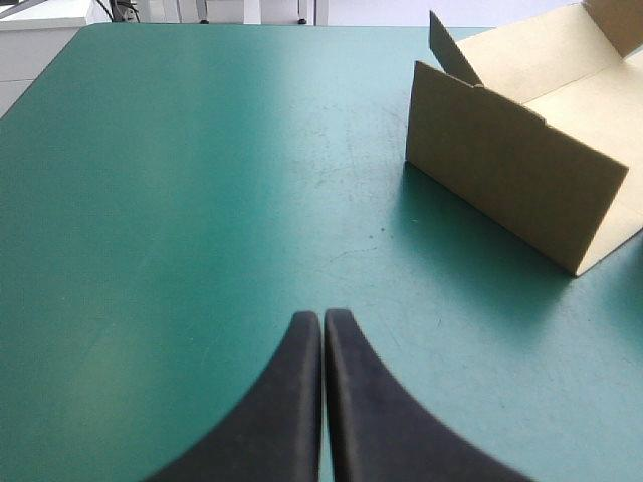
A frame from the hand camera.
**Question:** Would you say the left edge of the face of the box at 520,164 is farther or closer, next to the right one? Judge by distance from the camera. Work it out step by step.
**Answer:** Normal (right, down, forward): (-0.81, 0.46, -0.37)
Result: Farther.

